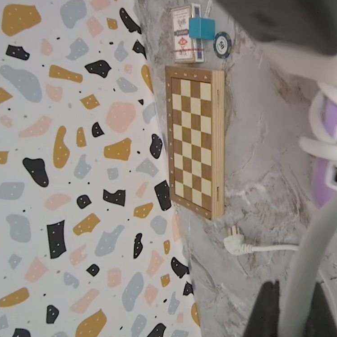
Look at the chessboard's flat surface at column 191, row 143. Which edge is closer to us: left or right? right
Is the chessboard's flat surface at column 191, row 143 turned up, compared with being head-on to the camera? no
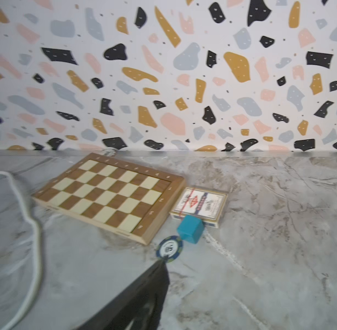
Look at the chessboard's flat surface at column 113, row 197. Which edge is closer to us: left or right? right
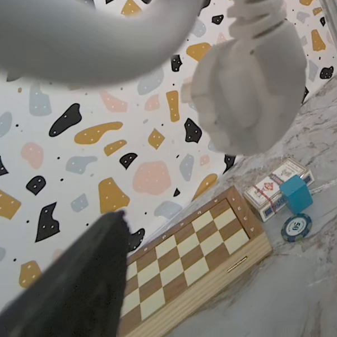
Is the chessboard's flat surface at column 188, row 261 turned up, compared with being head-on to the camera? yes
